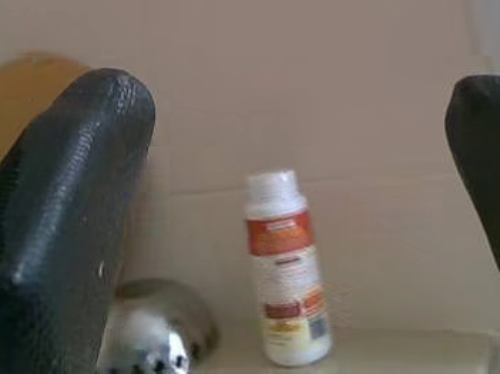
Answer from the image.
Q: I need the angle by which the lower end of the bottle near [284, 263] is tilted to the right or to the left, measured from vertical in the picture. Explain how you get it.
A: Ends: lower [301, 365]; upper [269, 172]
Result: to the right by 9 degrees
